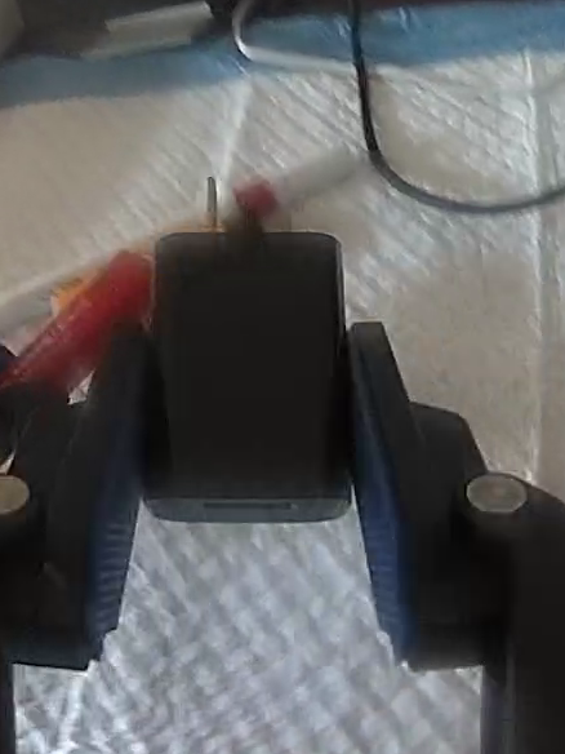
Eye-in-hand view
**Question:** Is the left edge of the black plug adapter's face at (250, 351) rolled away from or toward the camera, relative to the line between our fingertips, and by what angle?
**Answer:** Toward by 5 degrees.

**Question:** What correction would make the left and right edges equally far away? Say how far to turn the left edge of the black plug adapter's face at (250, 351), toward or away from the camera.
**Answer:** Turn it away from the camera by 6 degrees.

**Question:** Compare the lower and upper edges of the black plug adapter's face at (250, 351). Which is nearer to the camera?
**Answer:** Lower.

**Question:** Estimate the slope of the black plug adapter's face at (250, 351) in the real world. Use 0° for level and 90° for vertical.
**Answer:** 27 degrees.

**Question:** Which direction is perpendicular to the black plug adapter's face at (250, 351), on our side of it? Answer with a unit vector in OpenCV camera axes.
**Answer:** [0.13, -0.25, -0.96]

